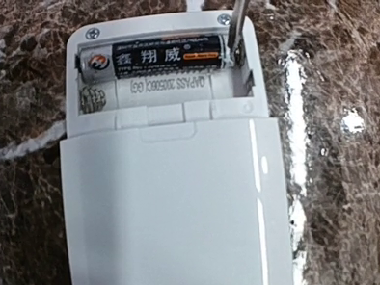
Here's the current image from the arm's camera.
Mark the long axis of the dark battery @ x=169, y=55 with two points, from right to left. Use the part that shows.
x=225, y=51 and x=112, y=62

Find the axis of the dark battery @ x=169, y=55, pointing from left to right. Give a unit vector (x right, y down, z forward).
(0.99, -0.09, 0.05)

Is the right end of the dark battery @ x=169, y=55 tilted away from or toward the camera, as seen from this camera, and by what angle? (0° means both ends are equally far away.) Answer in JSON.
{"direction": "away", "degrees": 1}

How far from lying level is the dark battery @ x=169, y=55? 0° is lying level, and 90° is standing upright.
1°

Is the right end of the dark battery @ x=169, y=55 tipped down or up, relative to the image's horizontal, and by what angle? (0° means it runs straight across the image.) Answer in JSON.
{"direction": "up", "degrees": 5}

